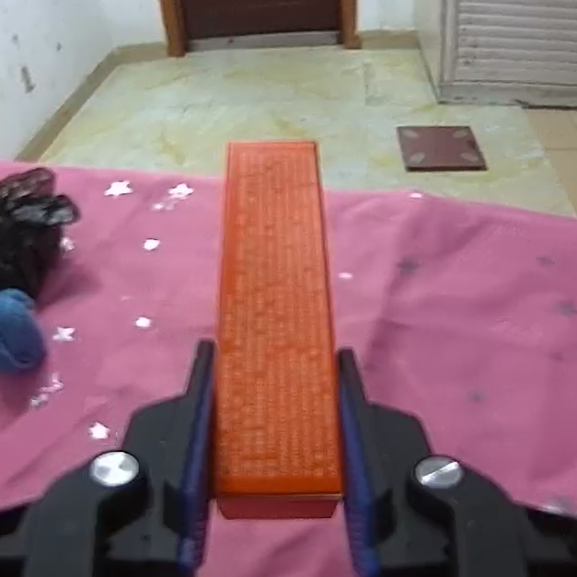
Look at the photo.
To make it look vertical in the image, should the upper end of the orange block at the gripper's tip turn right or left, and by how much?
0°

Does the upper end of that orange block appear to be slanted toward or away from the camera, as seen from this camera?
Away

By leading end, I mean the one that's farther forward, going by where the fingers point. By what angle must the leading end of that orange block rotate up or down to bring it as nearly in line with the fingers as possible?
Turn it 36° down

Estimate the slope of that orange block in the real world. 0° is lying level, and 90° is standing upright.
12°

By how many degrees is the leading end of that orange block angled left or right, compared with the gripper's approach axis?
0°

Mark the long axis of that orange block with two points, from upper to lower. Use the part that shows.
(275, 142) and (277, 518)

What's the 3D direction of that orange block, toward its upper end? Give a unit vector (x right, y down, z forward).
[-0.02, -0.83, 0.55]

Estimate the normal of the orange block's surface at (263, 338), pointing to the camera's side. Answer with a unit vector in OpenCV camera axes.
[-0.02, -0.55, -0.84]

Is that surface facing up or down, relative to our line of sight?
Up

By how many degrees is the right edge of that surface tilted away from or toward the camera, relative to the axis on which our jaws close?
3° toward

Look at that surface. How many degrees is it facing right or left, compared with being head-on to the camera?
4° left

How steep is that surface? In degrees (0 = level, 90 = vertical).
13°

